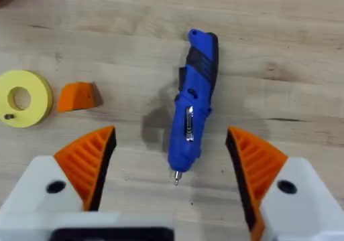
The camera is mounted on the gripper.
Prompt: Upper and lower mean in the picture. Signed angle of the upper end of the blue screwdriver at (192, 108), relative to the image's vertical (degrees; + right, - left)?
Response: 11

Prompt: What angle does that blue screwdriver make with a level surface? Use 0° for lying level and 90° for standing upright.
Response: 3°

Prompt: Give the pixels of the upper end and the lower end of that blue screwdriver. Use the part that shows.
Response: (207, 31) and (177, 182)

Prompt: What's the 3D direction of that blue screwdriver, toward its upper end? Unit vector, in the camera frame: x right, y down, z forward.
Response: x=0.19, y=-0.98, z=-0.05

